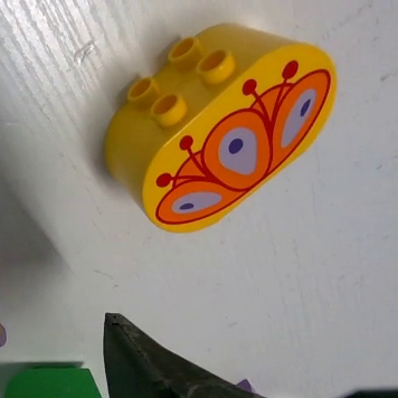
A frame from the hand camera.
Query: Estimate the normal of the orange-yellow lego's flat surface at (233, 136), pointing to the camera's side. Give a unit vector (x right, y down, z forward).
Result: x=0.50, y=0.48, z=-0.72
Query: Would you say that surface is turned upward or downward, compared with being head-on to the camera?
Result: Down.
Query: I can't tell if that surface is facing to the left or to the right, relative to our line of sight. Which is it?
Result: Right.
